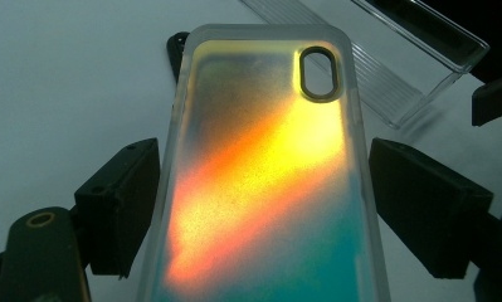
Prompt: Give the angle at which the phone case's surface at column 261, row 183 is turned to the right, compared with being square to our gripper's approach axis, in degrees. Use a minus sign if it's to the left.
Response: -5

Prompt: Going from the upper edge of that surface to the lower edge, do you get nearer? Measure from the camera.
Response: yes

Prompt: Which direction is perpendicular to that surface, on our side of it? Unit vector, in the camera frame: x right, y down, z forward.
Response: (-0.02, -0.38, -0.92)

